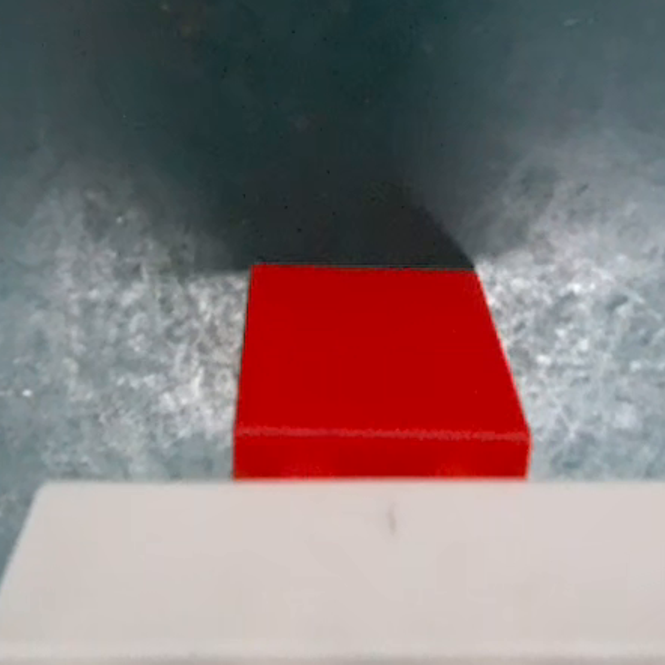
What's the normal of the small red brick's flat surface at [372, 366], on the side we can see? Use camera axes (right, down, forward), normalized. (0.02, -0.88, -0.47)
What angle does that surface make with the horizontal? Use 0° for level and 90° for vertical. 90°
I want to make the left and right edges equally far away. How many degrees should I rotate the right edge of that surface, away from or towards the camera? turn it towards the camera by 5°
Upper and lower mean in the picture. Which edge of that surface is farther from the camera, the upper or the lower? the upper edge
